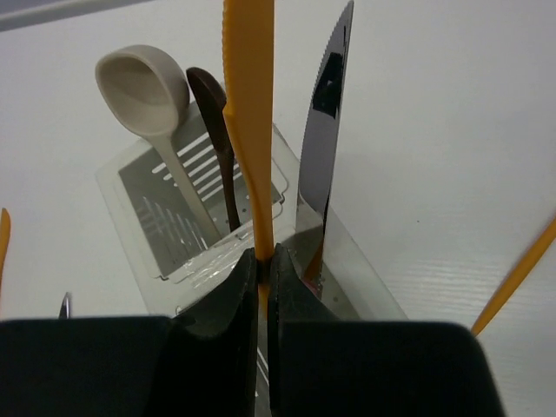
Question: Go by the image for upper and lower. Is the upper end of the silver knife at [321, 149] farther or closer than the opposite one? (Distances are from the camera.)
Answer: Closer

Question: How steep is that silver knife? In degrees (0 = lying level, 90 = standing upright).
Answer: 48°

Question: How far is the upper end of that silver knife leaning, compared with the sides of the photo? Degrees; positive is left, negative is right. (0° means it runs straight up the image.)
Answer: -8

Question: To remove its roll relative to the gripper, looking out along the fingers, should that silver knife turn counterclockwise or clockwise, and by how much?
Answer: Turn it counterclockwise by 5°

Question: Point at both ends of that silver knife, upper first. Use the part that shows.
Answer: [342, 0] and [301, 279]

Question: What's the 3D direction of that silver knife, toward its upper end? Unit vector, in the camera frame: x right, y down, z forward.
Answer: [0.06, -0.81, -0.59]

